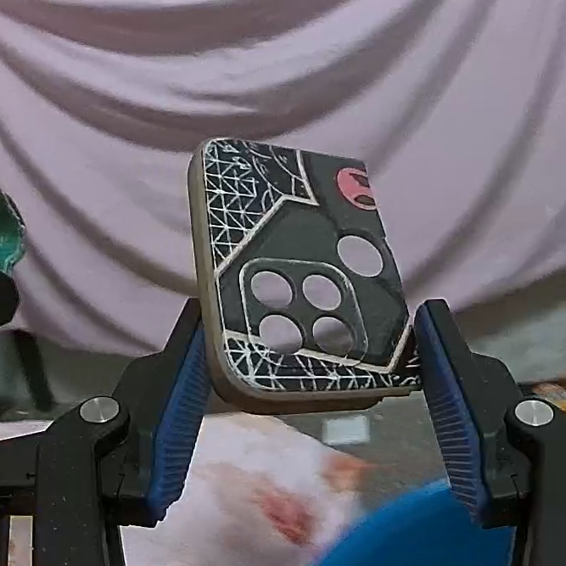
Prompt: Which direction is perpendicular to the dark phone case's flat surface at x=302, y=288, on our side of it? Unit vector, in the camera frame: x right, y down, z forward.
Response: (0.33, -0.50, -0.80)

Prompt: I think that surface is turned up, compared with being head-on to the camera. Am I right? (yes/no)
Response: yes

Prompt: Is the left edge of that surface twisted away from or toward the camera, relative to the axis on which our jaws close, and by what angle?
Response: 21° toward the camera

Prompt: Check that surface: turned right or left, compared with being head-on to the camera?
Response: right

